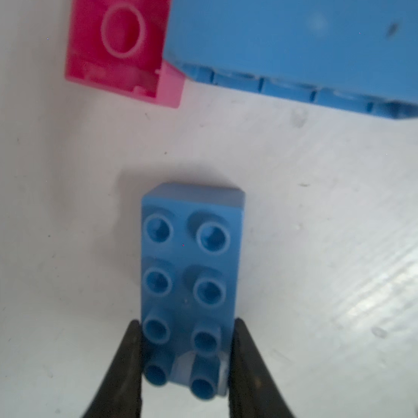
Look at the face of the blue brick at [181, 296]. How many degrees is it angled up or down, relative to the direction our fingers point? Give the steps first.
Normal (right, down, forward): x=-0.12, y=0.25, z=-0.96
Fingers: x=-0.09, y=-0.52, z=0.85
Result: 17° up.

